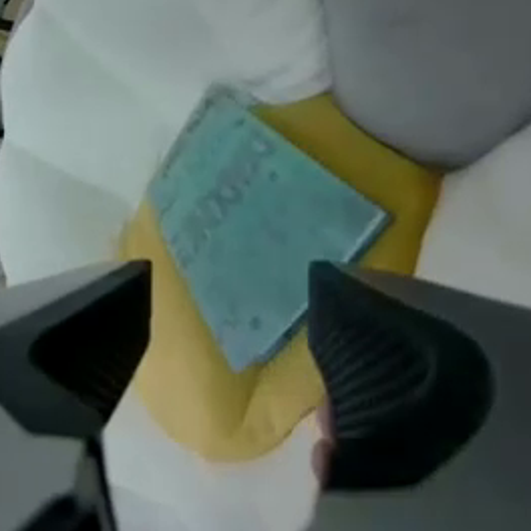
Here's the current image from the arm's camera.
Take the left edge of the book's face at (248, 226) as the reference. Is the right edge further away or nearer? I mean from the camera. nearer
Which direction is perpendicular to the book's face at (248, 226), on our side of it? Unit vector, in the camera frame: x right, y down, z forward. x=-0.60, y=-0.02, z=-0.80
